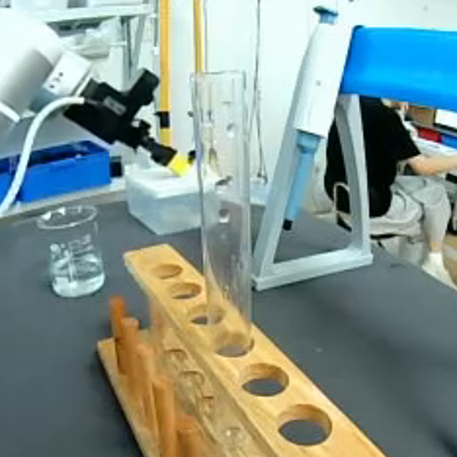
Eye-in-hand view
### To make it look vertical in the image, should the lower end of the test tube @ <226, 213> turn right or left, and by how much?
turn it left by 2 deg

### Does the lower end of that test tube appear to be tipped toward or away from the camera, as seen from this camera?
away

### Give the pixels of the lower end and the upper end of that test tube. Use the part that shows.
<231, 356> and <219, 71>

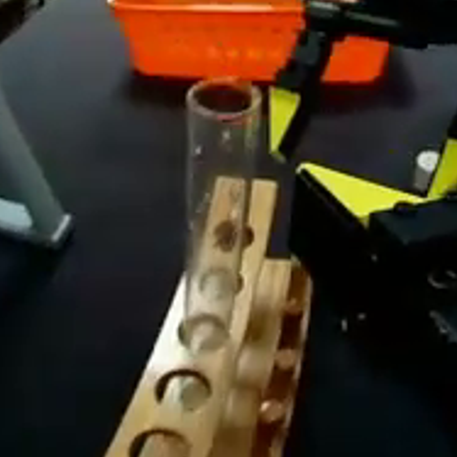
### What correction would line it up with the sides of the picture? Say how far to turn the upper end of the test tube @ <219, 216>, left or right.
turn it left by 4 deg

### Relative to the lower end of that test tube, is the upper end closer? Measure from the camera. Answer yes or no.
yes

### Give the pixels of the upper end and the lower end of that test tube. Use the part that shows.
<225, 79> and <207, 351>

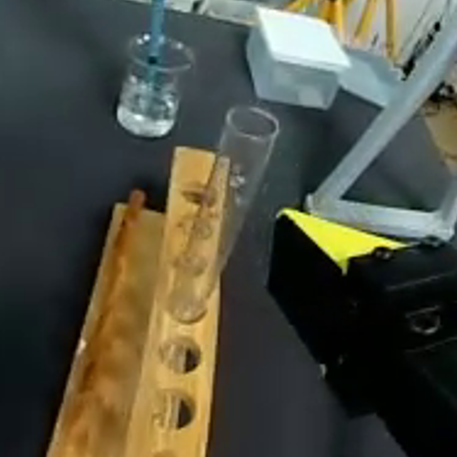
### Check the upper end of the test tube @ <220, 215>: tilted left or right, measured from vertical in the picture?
right

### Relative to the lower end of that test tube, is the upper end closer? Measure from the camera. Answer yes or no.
yes

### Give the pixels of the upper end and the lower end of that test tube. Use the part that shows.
<257, 108> and <177, 320>

